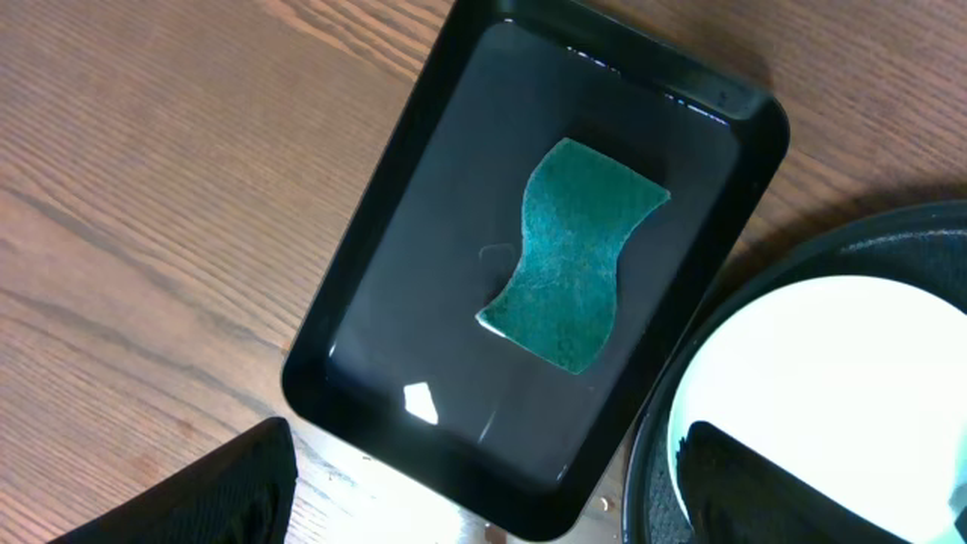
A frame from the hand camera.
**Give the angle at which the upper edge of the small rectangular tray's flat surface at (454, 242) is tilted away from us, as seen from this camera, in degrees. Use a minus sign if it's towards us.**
-1

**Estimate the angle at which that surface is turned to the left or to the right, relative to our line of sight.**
10 deg to the left

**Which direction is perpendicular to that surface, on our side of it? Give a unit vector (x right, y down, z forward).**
(-0.11, 0.07, -0.99)

